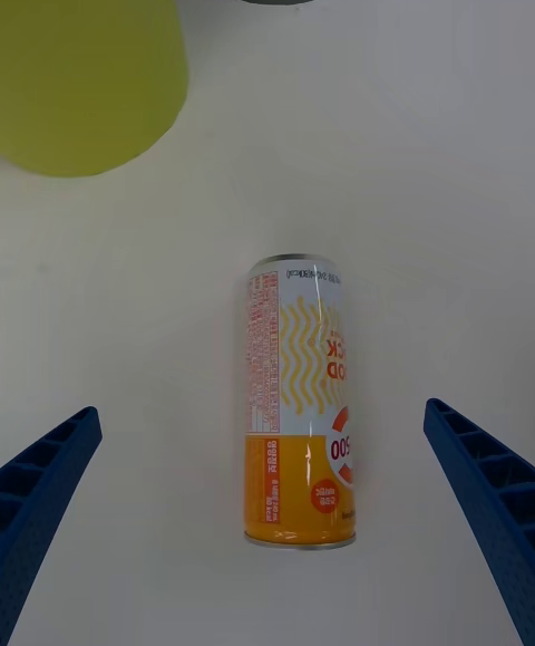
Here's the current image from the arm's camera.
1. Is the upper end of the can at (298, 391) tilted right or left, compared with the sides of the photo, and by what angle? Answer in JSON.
{"direction": "left", "degrees": 3}
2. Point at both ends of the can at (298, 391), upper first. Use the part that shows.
(291, 254) and (305, 547)
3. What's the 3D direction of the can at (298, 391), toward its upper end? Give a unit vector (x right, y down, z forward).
(-0.03, -0.97, 0.23)
